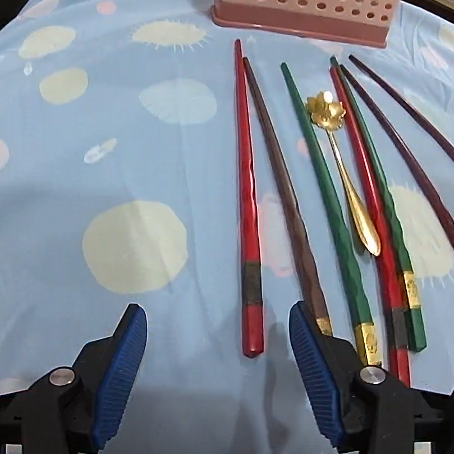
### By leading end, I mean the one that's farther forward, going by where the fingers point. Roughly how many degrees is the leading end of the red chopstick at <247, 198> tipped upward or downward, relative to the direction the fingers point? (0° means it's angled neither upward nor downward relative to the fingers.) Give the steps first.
Ends: upper <237, 40>; lower <253, 357>
Axis, lower to upper (right, down, forward): x=0.00, y=-0.85, z=0.53
Fingers: x=-0.04, y=-0.29, z=0.96
Result: Up by 41°

